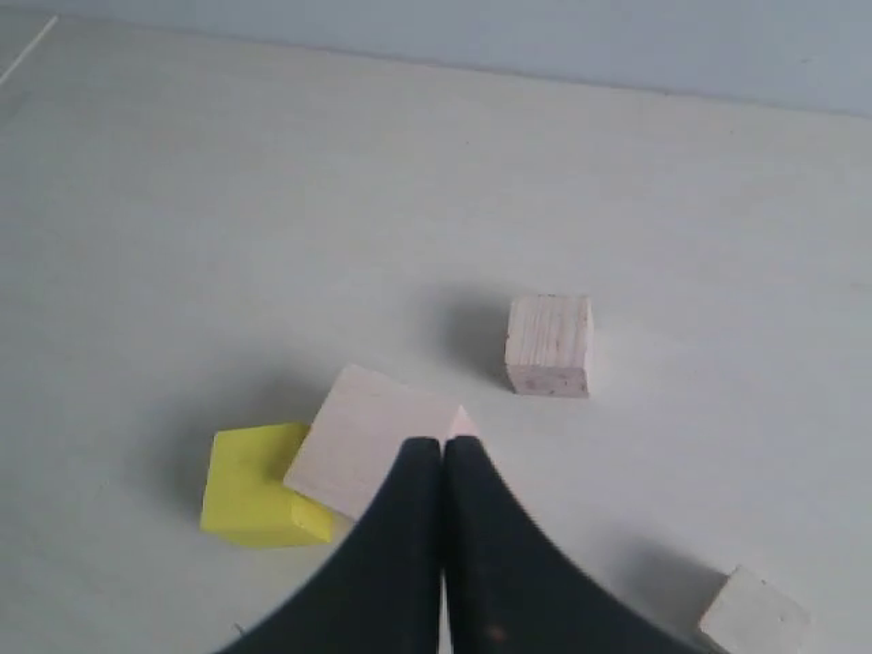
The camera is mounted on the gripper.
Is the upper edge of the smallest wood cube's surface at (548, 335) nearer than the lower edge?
no
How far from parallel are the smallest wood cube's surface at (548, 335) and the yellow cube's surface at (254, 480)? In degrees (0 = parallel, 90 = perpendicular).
2°
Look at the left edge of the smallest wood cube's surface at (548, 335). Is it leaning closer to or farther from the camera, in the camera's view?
farther from the camera
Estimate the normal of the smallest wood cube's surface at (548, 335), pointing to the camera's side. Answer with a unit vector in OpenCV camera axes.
(-0.27, -0.47, -0.84)
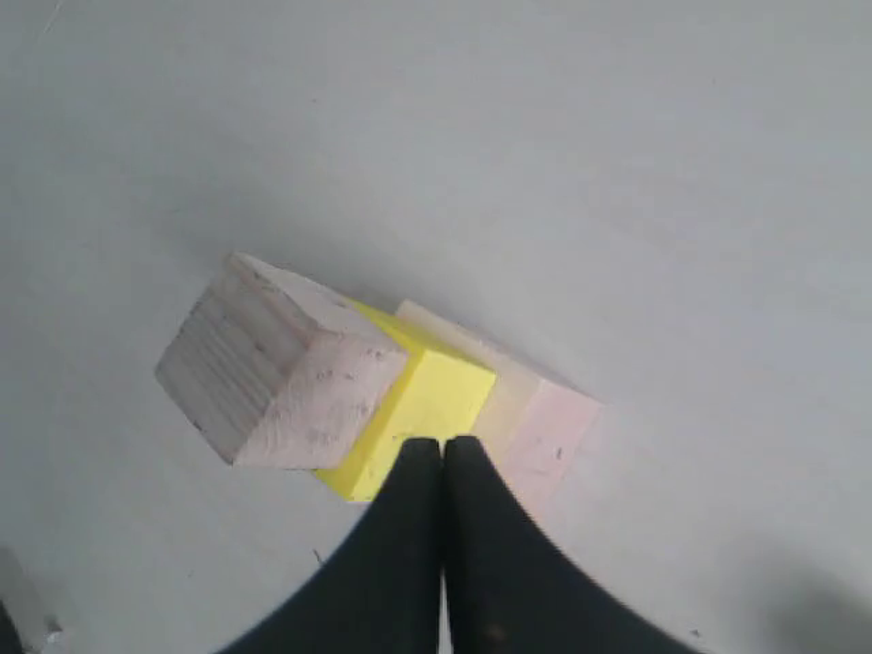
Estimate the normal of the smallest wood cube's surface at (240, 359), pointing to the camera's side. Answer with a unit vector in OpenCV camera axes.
(-0.47, -0.24, -0.85)
